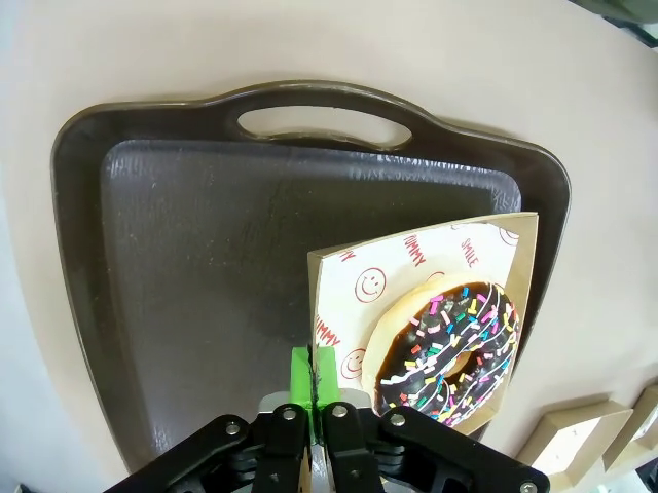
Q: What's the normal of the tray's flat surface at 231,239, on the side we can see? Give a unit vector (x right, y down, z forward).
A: x=0.09, y=0.36, z=-0.93
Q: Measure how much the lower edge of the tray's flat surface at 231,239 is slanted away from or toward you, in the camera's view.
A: Away by 20 deg.
